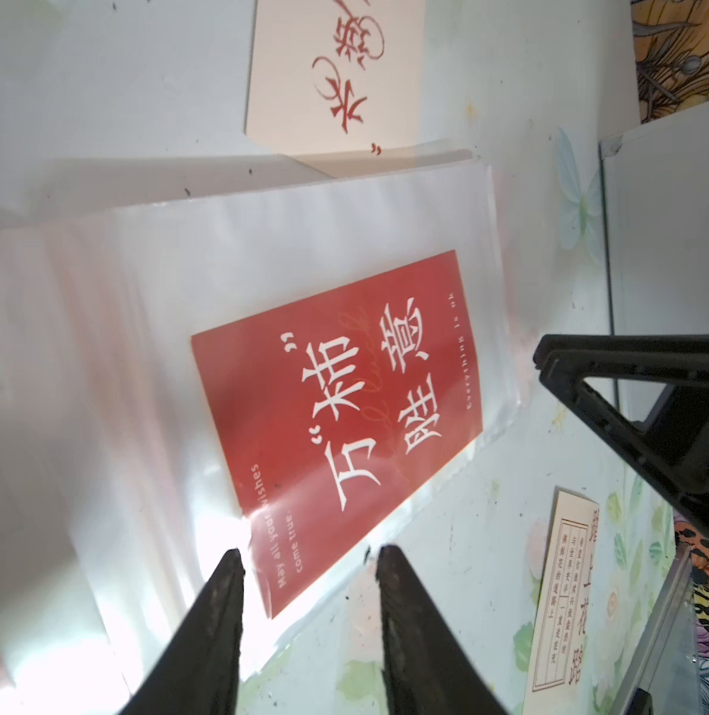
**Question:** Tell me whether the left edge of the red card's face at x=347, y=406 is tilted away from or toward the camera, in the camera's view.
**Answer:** Toward the camera.

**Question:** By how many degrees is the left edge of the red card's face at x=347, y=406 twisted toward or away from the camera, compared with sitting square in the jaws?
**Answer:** Toward the camera by 38 degrees.

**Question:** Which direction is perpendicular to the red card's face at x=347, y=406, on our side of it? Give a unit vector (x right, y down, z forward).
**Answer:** [0.69, 0.04, -0.73]

